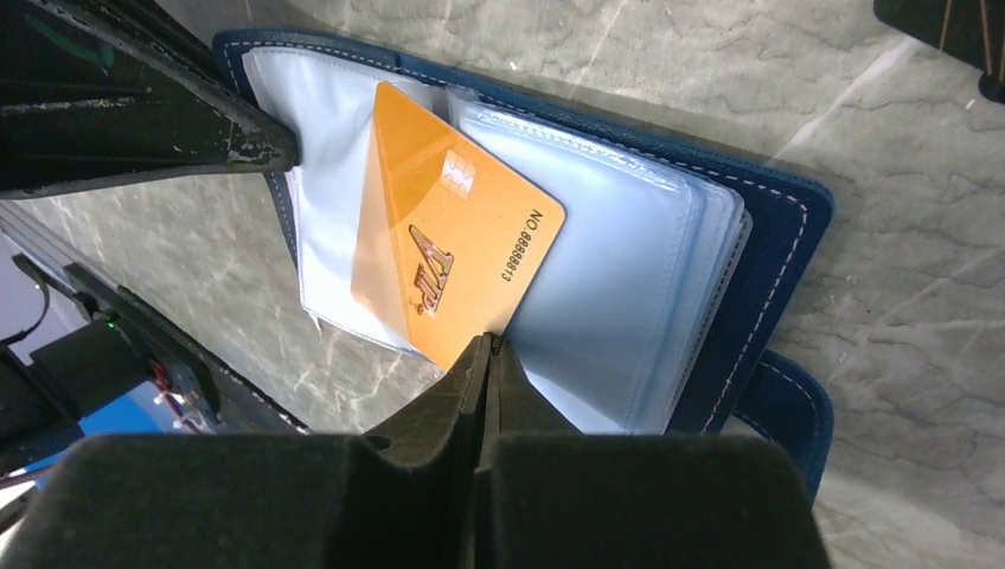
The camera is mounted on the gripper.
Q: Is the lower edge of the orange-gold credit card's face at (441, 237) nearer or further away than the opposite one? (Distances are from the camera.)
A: further away
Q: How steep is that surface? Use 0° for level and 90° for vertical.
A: 3°
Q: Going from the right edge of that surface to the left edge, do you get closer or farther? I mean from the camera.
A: farther
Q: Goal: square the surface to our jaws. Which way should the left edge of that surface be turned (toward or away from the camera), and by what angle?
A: turn it 32° toward the camera
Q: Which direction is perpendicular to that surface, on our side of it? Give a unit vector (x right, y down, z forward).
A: (-0.55, 0.46, -0.70)
